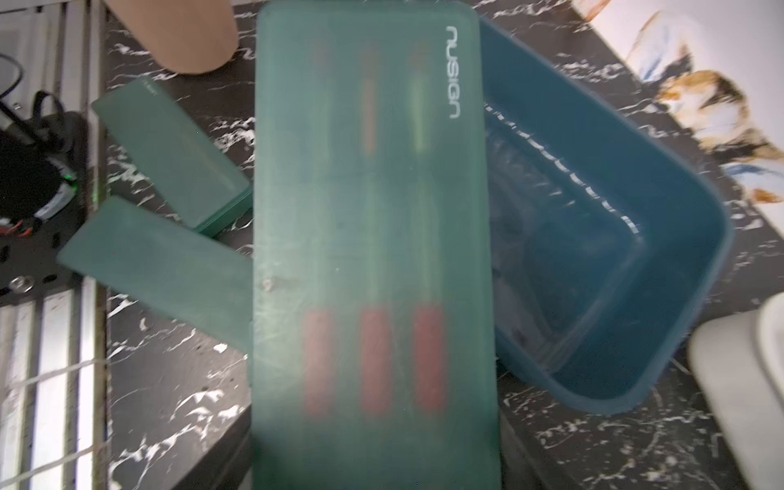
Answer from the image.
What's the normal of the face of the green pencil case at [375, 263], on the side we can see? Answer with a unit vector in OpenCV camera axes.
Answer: [0.10, -0.14, -0.98]
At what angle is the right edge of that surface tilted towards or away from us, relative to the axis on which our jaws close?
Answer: 4 degrees away from us
